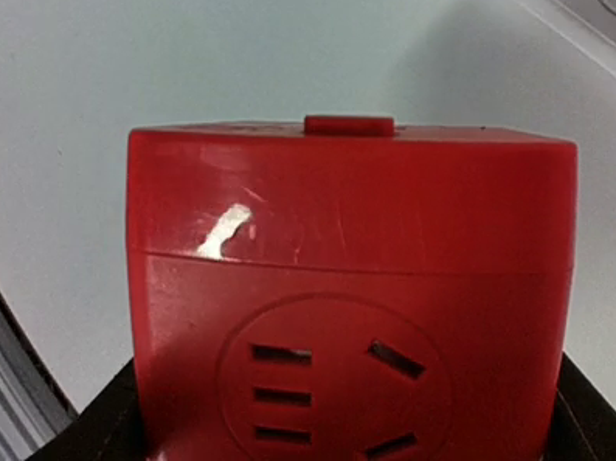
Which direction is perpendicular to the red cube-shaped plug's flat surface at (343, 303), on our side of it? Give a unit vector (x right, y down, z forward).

x=-0.14, y=0.23, z=-0.96

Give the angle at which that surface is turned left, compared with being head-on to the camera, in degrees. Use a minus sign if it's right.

4

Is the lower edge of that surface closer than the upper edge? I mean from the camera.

no

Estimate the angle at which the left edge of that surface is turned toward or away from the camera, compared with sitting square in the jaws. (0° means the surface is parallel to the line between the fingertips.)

4° away

